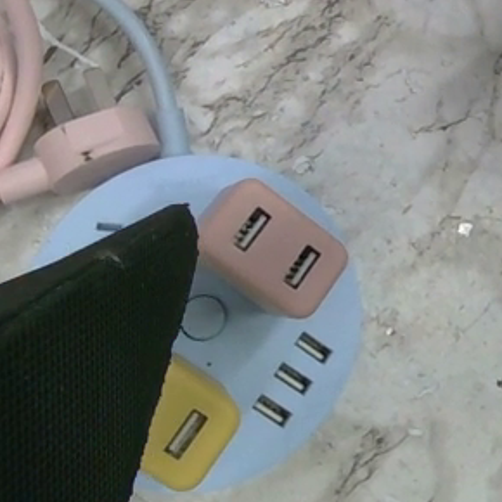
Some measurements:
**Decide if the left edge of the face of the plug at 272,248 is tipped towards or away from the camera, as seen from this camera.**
towards

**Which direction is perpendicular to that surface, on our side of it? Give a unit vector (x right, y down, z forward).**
[0.17, -0.03, -0.98]

